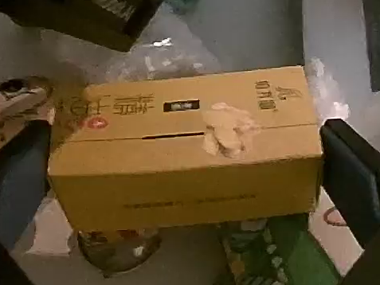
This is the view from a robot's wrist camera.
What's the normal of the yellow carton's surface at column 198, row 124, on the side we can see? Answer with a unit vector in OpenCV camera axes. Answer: (-0.07, -0.60, -0.80)
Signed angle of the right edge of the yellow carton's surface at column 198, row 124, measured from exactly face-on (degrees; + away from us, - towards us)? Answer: -5
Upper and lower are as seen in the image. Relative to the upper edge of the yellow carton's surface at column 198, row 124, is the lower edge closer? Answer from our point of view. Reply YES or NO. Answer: YES
